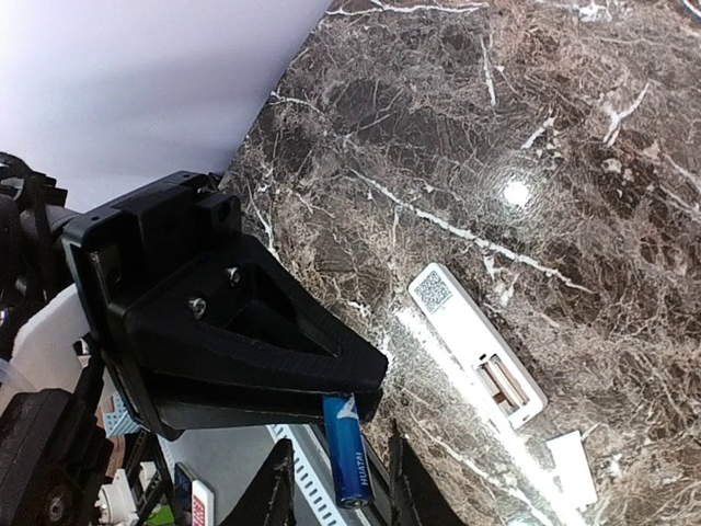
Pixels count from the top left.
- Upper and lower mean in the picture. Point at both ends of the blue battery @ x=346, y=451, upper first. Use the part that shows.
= x=336, y=395 and x=356, y=507
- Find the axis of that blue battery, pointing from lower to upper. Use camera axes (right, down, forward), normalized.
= x=-0.18, y=-0.72, z=0.67
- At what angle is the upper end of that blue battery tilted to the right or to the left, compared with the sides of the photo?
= Left by 10°
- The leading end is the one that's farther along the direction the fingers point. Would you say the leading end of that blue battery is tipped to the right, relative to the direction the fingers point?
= No
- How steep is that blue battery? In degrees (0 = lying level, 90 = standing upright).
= 16°
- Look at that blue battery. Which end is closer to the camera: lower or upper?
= Lower
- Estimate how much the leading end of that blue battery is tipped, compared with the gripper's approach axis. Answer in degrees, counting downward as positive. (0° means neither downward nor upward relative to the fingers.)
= -22
